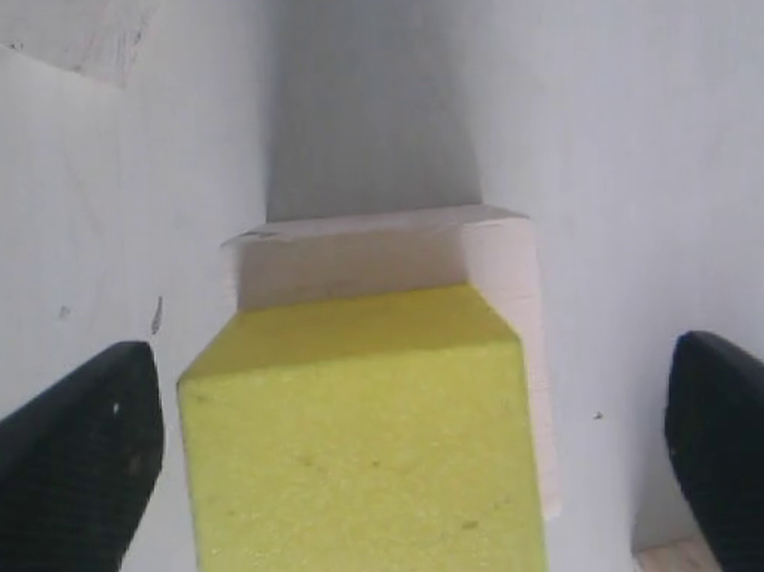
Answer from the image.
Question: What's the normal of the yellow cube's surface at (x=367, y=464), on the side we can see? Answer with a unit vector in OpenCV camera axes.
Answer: x=0.04, y=0.15, z=-0.99

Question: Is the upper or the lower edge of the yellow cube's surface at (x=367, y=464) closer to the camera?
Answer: upper

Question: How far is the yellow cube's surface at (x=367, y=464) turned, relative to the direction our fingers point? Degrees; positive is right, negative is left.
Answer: 3

